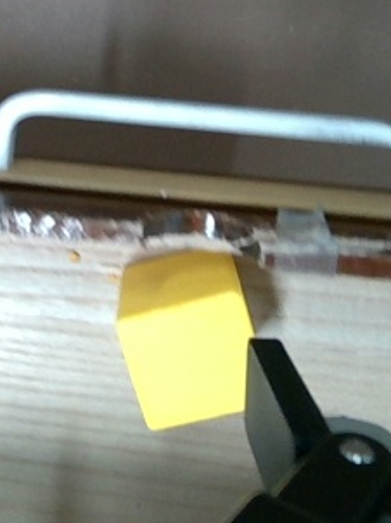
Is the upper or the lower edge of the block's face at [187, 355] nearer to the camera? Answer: Upper
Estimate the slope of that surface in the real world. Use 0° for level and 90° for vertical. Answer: 3°
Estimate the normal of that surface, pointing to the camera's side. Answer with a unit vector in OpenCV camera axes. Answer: [0.00, 0.40, -0.92]
